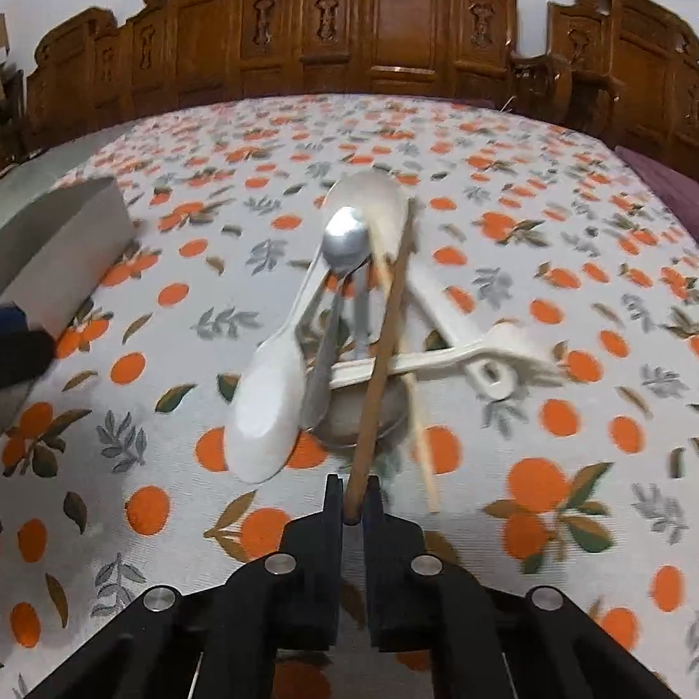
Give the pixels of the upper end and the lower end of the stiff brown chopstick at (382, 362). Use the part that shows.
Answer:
(414, 200) and (347, 523)
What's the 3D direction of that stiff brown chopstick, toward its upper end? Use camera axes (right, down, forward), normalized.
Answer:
(0.21, -0.73, 0.65)
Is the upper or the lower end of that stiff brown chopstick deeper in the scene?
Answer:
upper
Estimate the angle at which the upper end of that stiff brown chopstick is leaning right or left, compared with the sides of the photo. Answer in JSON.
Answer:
{"direction": "right", "degrees": 12}
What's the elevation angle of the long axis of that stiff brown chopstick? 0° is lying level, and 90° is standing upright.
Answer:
1°
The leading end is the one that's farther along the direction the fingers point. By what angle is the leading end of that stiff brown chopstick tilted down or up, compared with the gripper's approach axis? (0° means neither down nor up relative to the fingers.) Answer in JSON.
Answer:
{"direction": "up", "degrees": 40}
